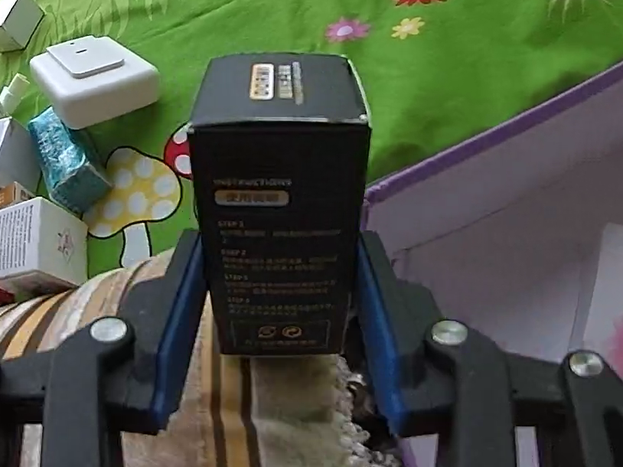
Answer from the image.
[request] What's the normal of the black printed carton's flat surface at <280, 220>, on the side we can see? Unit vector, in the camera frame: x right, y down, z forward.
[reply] (0.07, 0.64, -0.76)
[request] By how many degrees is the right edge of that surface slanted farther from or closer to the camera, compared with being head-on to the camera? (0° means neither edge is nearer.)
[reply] 1 deg farther
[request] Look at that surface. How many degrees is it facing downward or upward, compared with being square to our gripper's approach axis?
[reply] 11 deg down
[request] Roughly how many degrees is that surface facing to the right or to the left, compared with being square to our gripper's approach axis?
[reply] 1 deg right
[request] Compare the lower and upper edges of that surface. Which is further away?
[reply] lower
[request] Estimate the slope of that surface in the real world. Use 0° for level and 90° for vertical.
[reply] 62 deg
